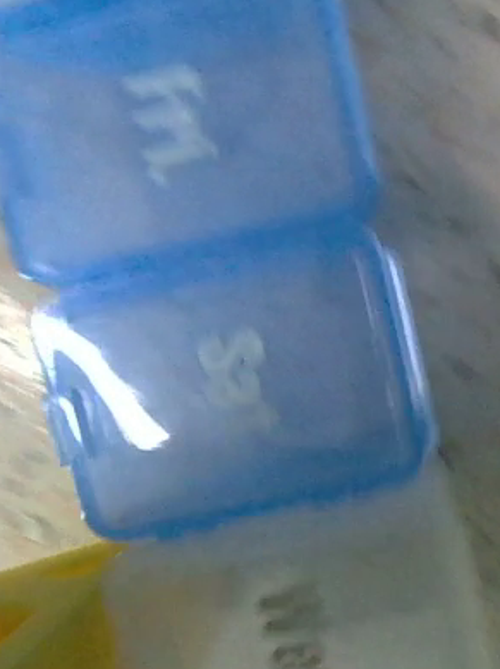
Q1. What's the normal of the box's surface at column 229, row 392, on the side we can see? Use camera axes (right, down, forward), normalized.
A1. x=-0.31, y=0.13, z=-0.94

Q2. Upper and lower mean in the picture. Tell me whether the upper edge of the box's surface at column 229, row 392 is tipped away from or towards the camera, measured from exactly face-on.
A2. towards

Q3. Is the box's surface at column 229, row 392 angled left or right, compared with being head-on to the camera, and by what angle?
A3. left by 20°

